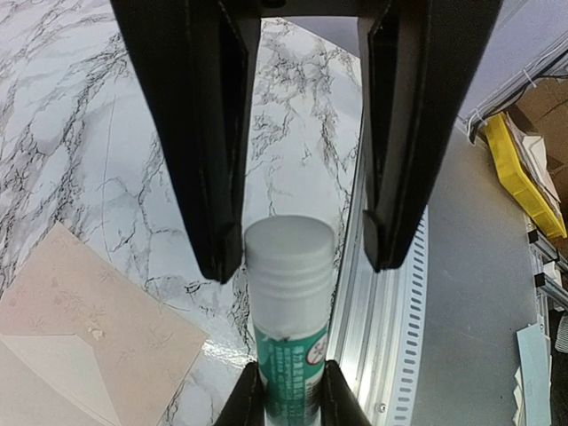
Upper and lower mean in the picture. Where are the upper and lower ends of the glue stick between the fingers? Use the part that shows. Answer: x=288, y=216 and x=294, y=425
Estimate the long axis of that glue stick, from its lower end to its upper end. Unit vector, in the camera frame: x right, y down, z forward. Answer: (-0.03, -0.93, -0.36)
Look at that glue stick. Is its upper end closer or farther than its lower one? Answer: closer
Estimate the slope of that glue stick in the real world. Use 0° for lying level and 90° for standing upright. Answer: 42 degrees
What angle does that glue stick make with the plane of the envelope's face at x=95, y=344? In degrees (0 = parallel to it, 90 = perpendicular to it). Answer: 42 degrees
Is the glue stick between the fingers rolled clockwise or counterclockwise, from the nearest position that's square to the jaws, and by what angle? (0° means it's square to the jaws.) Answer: 0 degrees
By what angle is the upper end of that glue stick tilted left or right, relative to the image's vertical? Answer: left by 2 degrees
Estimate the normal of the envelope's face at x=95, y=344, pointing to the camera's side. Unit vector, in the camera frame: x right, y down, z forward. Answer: (0.37, -0.40, -0.84)
